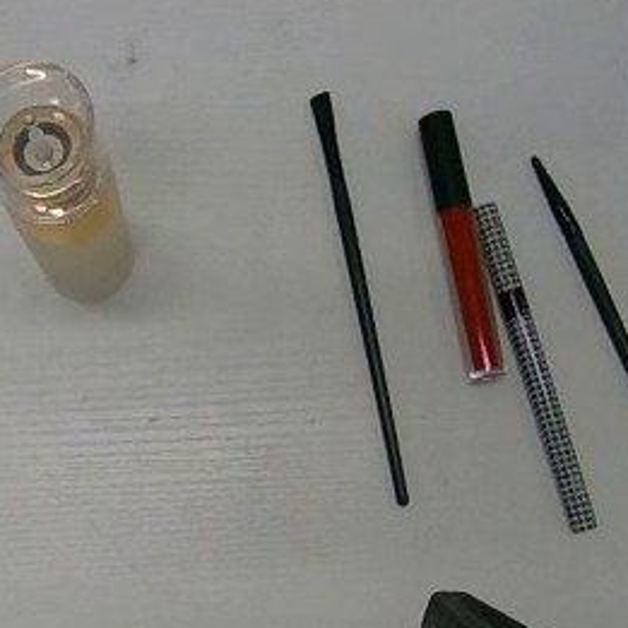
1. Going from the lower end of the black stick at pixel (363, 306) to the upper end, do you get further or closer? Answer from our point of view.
Further
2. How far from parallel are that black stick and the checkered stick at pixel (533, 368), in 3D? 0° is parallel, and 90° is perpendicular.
5°
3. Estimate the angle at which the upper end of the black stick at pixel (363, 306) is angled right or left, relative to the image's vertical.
Left by 12°
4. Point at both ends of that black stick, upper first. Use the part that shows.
(319, 93) and (404, 506)
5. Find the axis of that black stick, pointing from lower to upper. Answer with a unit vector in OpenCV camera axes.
x=-0.20, y=-0.95, z=0.23
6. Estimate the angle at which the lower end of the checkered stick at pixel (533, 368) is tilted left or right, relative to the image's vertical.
Right by 17°
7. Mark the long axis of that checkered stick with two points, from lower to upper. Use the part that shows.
(583, 531) and (482, 204)
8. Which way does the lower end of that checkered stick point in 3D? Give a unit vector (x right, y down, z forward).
x=0.29, y=0.93, z=-0.21
